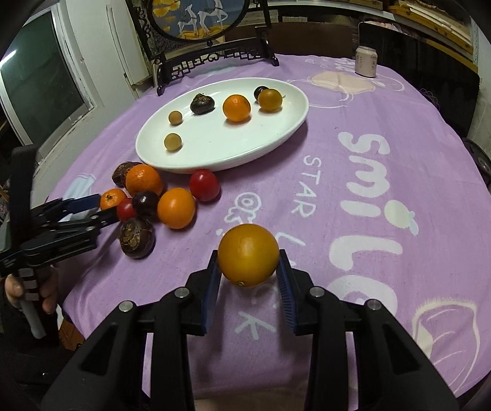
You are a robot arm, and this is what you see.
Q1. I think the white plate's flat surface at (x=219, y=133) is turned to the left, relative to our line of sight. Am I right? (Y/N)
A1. Y

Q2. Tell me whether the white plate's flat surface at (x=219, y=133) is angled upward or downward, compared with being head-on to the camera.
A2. Up

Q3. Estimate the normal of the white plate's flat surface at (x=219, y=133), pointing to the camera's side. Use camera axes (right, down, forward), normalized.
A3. (-0.17, -0.56, -0.81)

